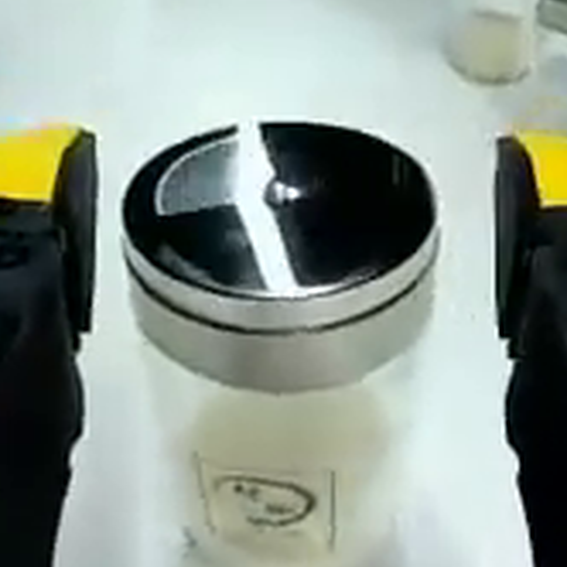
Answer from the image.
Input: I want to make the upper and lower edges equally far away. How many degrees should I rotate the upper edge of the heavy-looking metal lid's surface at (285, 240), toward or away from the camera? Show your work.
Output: Normal (right, down, forward): (-0.10, -0.65, -0.75)
Result: Turn it 44° toward the camera.
